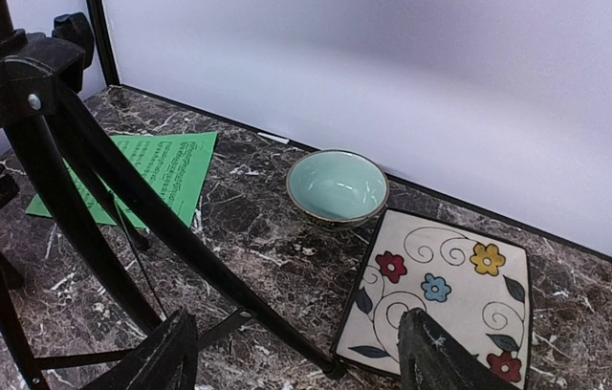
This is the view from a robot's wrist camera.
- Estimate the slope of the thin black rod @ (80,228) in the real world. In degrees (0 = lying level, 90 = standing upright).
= 66°.
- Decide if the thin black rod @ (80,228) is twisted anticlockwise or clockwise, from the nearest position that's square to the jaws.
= Anticlockwise.
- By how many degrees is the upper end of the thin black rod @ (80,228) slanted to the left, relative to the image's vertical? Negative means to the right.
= 32
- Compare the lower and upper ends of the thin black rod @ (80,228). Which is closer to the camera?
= Upper.
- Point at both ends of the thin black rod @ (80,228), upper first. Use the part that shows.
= (21,118) and (155,328)
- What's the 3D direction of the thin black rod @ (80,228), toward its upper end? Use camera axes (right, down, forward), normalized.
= x=-0.31, y=-0.83, z=-0.47
